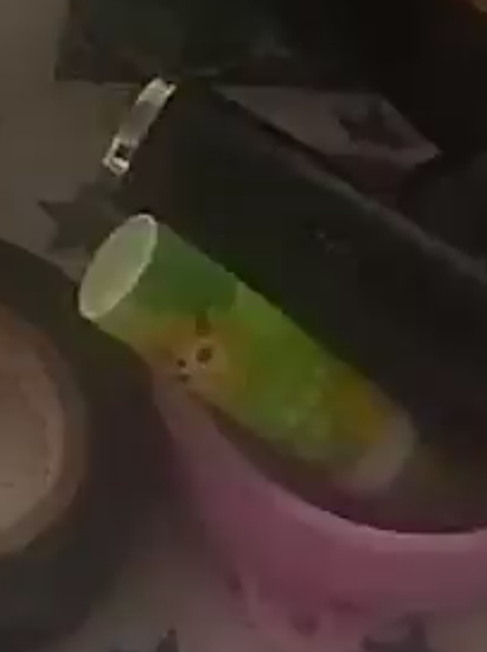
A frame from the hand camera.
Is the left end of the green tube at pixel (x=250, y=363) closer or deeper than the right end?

closer

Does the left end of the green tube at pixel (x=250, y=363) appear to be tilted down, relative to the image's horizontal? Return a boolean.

false

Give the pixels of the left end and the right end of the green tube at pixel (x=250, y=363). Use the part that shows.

(x=97, y=251) and (x=401, y=476)

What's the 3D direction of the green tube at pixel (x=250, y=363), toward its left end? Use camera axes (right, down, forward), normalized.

[-0.74, -0.53, -0.42]

